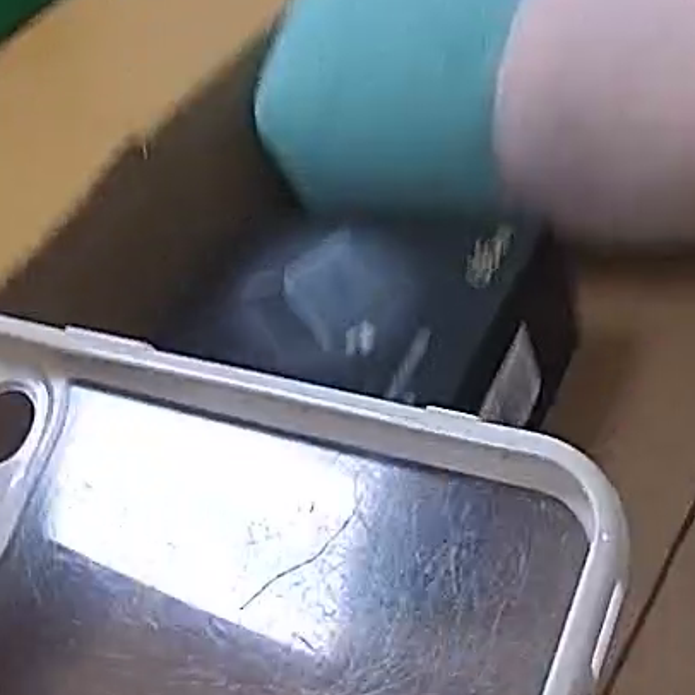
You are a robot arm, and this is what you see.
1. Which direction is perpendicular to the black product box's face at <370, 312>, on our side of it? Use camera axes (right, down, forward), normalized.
x=-0.34, y=-0.72, z=-0.61
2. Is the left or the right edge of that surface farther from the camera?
left
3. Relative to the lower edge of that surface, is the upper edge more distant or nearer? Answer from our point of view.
more distant
